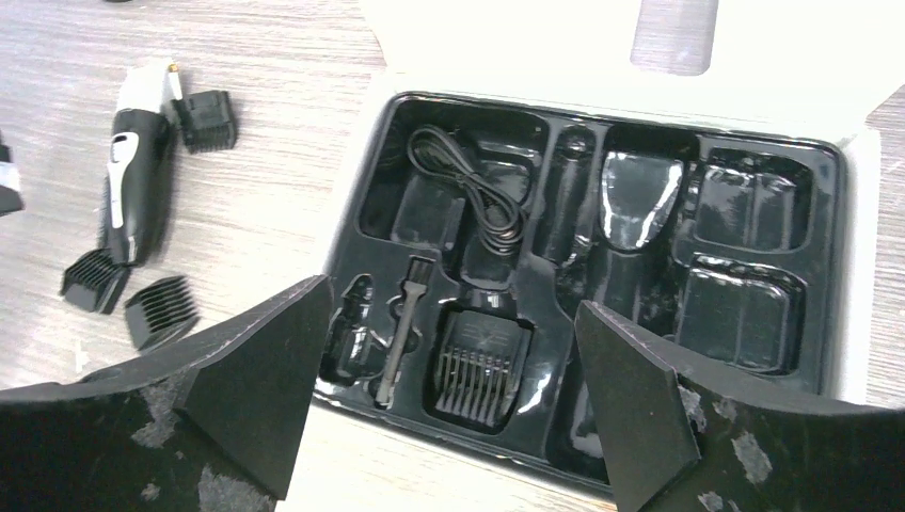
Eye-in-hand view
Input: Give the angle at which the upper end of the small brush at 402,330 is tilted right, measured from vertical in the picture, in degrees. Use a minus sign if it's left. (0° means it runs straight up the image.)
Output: 16
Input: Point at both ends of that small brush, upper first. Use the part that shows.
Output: 423,258 and 380,405
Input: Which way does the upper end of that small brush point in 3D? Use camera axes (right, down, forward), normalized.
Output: x=0.25, y=-0.94, z=0.24
